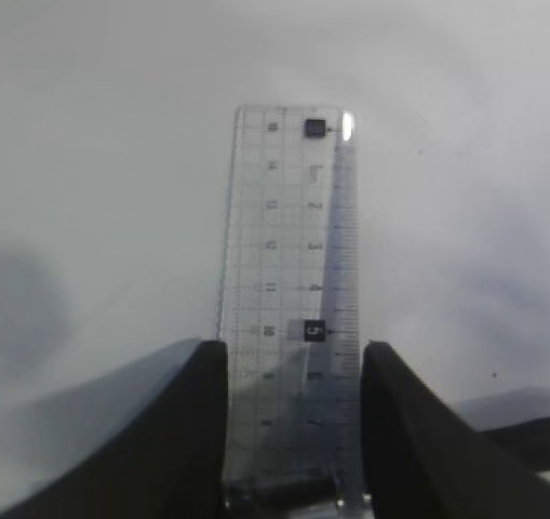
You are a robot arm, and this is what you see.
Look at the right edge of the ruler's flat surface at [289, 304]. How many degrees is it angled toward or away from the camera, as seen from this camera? Away from the camera by 4°.
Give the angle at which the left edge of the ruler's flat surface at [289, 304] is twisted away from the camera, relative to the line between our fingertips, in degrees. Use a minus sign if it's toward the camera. -3
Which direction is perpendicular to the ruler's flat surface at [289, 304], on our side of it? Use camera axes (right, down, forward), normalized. (0.04, -0.14, -0.99)
